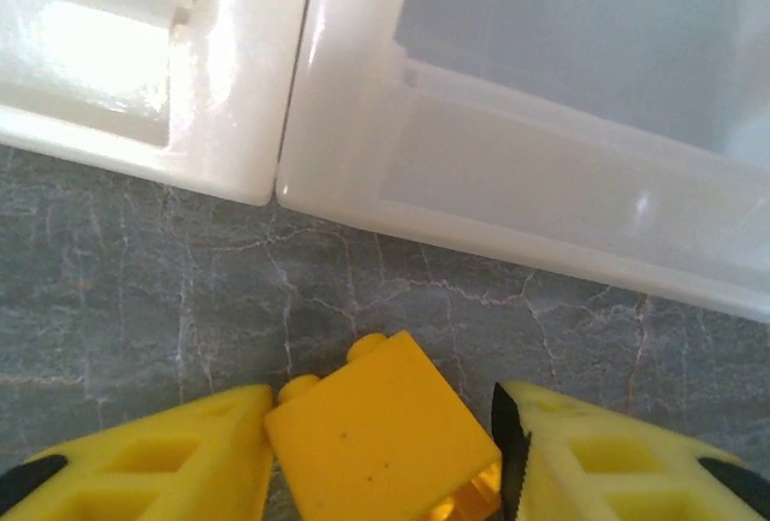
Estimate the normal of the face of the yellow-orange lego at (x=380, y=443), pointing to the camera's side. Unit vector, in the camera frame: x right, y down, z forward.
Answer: [-0.20, -0.61, -0.77]
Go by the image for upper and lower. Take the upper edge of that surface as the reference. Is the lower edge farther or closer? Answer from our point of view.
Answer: closer
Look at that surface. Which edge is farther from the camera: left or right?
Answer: the left edge
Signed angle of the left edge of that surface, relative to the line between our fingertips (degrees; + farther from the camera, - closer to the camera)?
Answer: 10
